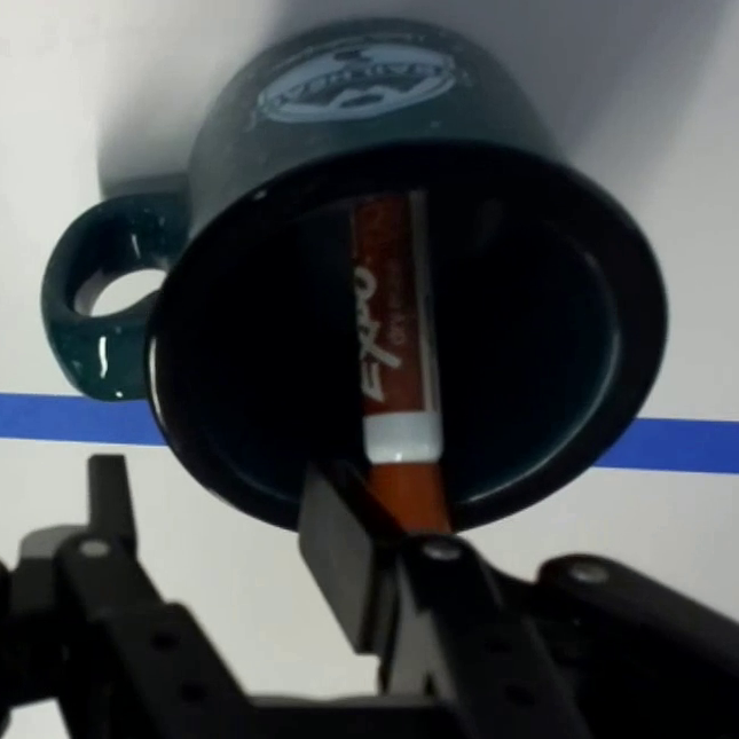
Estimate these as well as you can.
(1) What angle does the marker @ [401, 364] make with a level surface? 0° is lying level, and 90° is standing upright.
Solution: 37°.
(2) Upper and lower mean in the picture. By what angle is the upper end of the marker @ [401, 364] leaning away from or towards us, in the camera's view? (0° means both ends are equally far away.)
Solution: Towards us by 1°.
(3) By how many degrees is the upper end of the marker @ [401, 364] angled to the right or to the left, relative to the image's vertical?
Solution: To the left by 3°.
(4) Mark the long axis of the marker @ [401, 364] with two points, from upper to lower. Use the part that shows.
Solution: [390, 194] and [411, 532]
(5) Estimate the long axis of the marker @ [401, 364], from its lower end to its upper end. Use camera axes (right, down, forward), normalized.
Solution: x=-0.07, y=-1.00, z=-0.02
